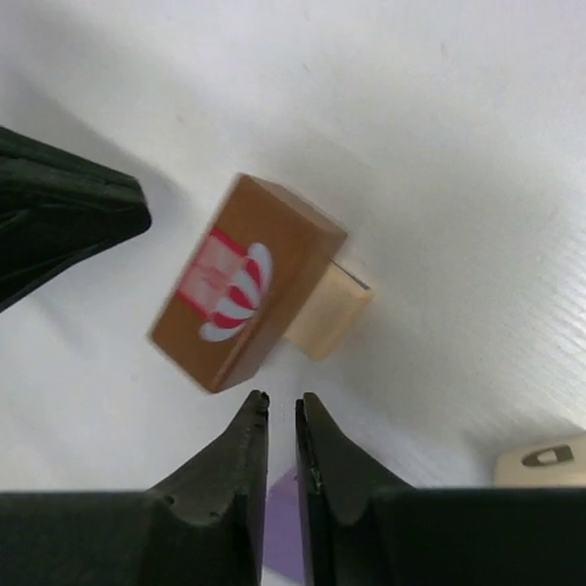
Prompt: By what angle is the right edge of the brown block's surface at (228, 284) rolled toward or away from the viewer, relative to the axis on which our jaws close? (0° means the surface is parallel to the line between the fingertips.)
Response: 24 deg toward.

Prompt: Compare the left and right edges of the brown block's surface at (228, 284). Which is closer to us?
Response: Right.

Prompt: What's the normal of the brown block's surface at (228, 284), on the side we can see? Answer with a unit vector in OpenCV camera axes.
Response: x=-0.39, y=0.04, z=-0.92

